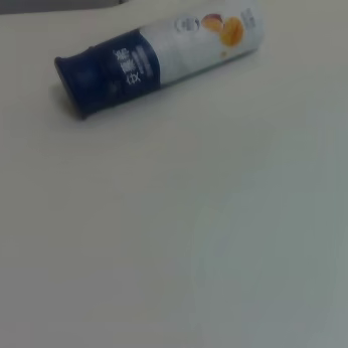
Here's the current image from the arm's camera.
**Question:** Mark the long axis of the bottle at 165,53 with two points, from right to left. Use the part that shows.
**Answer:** 261,19 and 65,88

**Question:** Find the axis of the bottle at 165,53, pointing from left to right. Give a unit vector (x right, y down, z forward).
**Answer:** x=0.90, y=-0.40, z=0.16

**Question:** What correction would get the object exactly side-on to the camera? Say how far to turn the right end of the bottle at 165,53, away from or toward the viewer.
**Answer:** Turn it toward the viewer by 13 degrees

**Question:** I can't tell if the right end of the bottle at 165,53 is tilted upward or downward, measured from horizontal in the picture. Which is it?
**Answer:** Up

